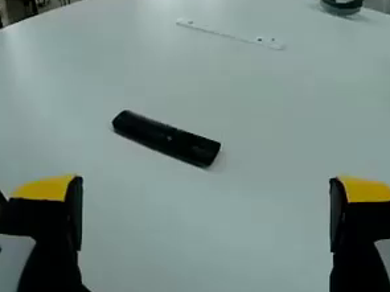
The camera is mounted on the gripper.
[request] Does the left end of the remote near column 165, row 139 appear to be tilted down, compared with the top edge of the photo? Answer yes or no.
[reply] no
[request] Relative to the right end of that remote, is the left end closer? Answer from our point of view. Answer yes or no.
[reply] no
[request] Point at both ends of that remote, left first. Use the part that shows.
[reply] column 113, row 117 and column 217, row 158
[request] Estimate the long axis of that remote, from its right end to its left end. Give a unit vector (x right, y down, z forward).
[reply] x=-0.89, y=-0.32, z=0.31
